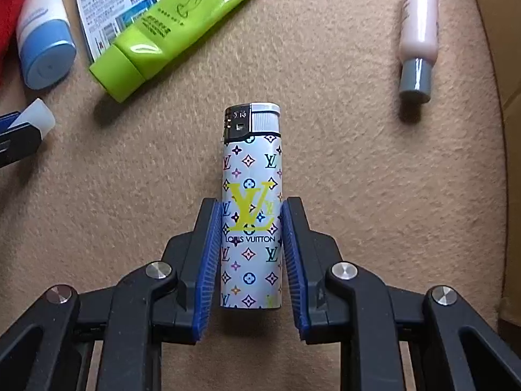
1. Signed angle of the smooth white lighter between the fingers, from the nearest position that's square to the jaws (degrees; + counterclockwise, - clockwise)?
-1
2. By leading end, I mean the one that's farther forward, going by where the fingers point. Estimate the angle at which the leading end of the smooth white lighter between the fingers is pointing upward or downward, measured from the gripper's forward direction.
up by 52 degrees
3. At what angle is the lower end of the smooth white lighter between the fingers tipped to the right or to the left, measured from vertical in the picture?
left by 1 degree
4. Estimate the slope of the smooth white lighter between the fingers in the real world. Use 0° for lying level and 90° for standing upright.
2 degrees
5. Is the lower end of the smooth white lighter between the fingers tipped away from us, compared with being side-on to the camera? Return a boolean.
false
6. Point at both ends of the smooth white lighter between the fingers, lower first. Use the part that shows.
<249, 309> and <252, 103>
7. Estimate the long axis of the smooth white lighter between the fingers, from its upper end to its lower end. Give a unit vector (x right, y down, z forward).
x=-0.01, y=0.98, z=-0.18
